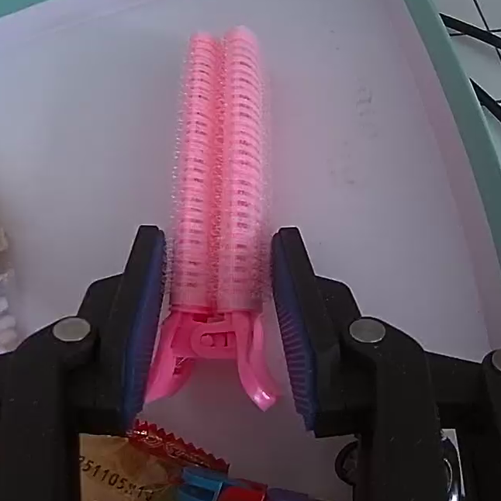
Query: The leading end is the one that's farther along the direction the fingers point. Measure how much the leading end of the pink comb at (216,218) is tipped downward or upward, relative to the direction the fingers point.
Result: Upward by 51 deg.
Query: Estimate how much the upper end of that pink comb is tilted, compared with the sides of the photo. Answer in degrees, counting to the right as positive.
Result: 2
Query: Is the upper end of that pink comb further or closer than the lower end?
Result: Further.
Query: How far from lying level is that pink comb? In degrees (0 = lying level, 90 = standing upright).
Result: 3 deg.
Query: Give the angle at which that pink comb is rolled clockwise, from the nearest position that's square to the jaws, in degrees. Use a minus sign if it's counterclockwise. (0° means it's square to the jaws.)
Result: 3
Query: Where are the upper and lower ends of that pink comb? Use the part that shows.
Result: (223,27) and (208,408)
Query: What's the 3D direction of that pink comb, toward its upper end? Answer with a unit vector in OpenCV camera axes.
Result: x=0.02, y=-0.99, z=0.15
